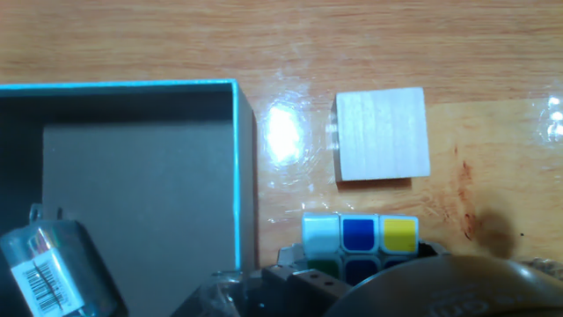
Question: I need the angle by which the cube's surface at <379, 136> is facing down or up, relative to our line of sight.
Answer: Up by 7 deg

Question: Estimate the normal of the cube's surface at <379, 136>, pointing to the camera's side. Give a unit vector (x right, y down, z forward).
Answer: (-0.05, -0.07, -1.00)

